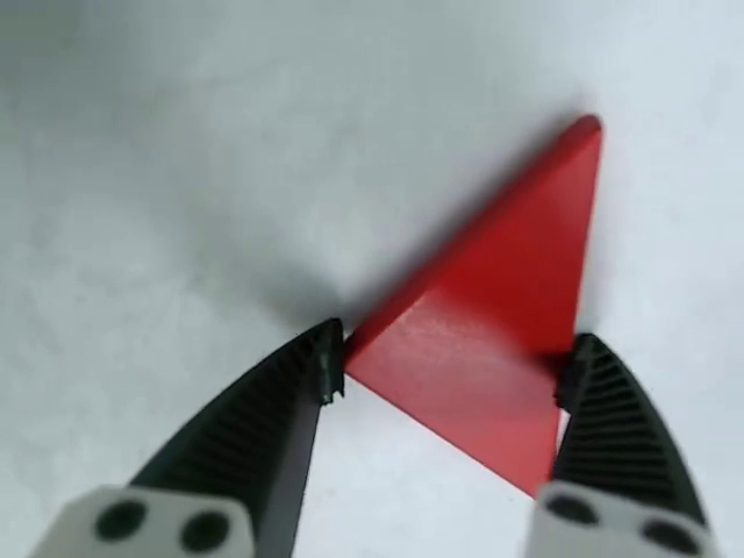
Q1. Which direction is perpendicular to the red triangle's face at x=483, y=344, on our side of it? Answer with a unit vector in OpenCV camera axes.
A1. [0.02, 0.40, -0.92]

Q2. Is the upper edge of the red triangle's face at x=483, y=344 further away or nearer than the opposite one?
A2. Nearer

